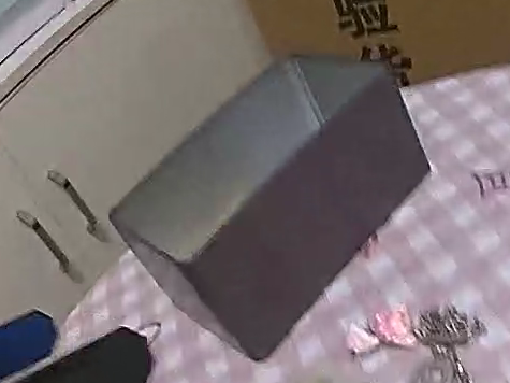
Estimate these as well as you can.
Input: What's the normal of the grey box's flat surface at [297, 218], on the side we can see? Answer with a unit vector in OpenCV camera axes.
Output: x=0.52, y=0.19, z=-0.83
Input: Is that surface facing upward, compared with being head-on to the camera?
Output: No.
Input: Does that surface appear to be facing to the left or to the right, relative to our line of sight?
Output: To the right.
